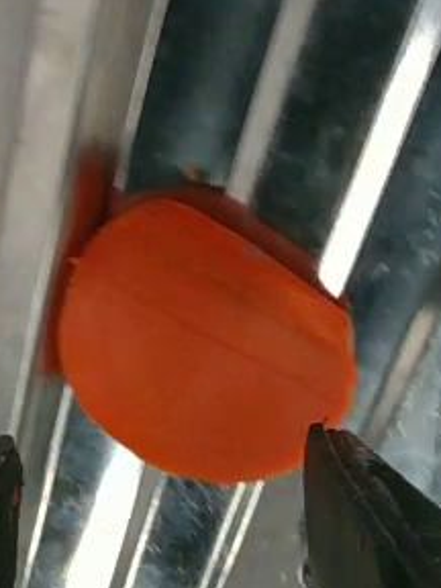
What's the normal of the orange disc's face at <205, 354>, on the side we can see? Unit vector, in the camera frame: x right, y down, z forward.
[-0.05, 0.44, -0.90]
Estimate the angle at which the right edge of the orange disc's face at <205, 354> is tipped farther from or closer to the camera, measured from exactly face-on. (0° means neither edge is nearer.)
Closer to the camera by 4 degrees.
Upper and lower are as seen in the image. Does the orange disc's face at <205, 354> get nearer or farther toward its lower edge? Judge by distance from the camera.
Farther.
